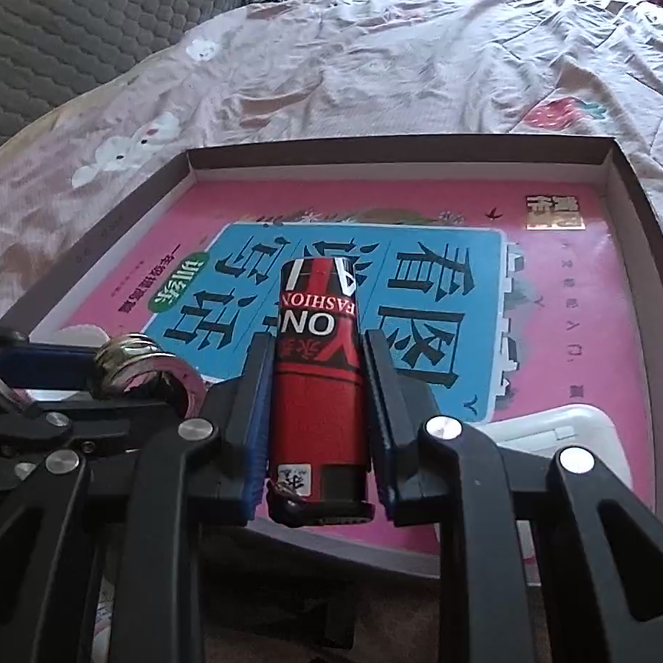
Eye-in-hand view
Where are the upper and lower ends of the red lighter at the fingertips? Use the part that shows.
(318, 257) and (317, 526)
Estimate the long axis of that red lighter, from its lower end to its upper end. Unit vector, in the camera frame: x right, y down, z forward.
[-0.01, -0.84, 0.54]
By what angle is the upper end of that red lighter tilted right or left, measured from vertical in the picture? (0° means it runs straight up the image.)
0°.
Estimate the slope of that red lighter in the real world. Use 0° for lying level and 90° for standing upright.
8°.
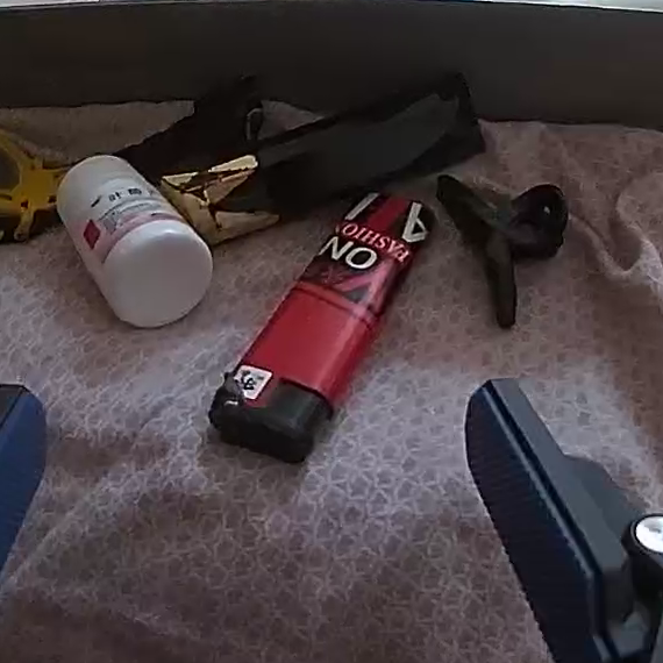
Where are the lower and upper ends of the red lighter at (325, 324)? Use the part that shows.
(245, 454) and (401, 191)
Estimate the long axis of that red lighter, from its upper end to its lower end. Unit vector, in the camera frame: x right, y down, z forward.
[-0.40, 0.70, -0.59]
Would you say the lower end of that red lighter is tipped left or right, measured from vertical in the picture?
Left.
